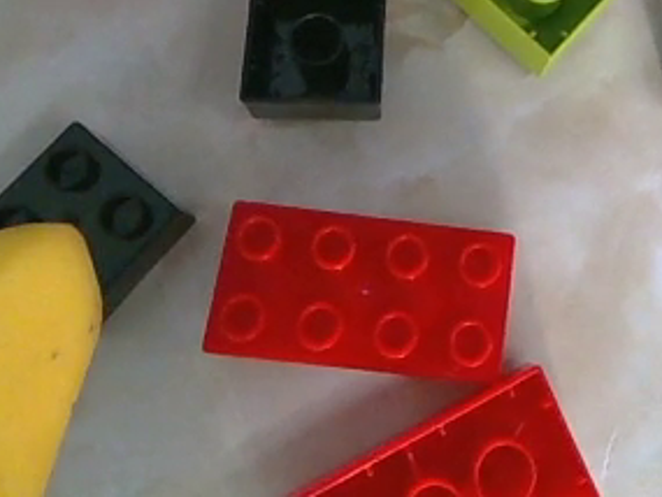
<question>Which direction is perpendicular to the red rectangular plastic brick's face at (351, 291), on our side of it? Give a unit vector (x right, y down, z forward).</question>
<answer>x=-0.05, y=-0.08, z=-1.00</answer>
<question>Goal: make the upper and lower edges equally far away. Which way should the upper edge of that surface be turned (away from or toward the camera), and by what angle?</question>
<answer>Turn it 2 degrees toward the camera</answer>
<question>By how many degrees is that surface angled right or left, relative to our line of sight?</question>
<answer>1 degree left</answer>
